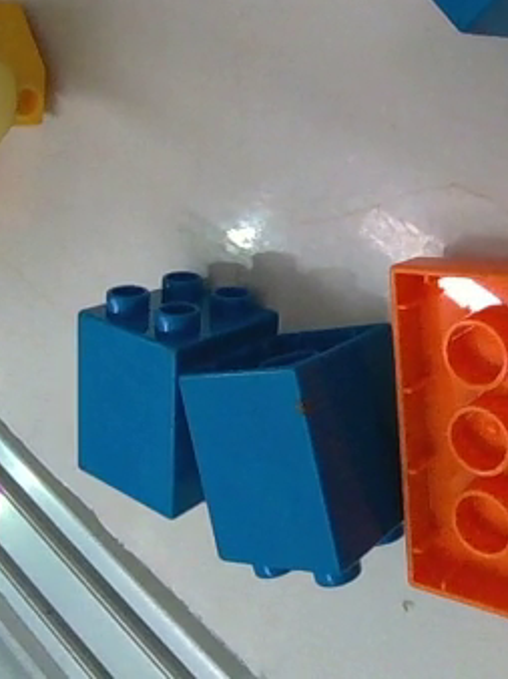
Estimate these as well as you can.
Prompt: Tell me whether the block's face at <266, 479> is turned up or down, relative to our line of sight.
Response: down

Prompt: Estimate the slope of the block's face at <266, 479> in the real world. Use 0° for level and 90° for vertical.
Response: 2 deg

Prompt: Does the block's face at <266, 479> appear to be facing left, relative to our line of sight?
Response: yes

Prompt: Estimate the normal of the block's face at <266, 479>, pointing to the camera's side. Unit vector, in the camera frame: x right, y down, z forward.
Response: [-0.64, 0.27, -0.72]

